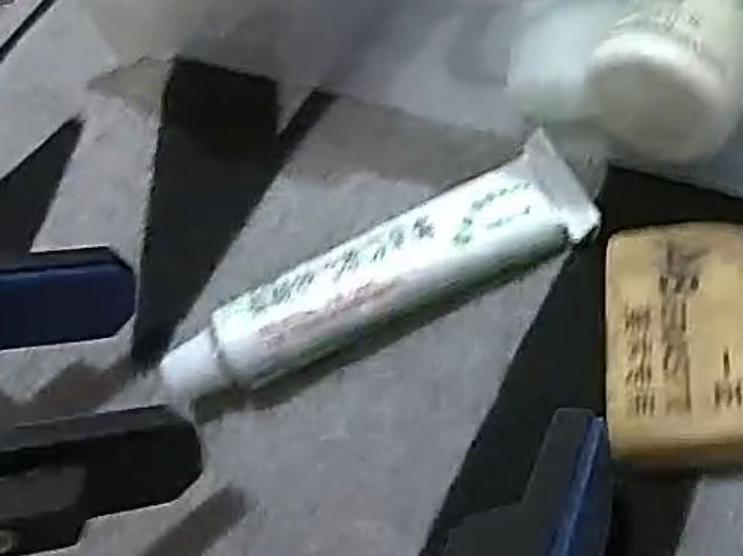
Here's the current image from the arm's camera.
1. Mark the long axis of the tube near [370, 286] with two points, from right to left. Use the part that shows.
[584, 179] and [160, 396]
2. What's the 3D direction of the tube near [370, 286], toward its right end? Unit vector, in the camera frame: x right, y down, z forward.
[0.89, -0.44, -0.08]
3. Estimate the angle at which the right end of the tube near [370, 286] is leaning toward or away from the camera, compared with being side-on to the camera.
Toward the camera by 5 degrees.
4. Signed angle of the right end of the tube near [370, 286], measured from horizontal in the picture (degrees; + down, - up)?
-27
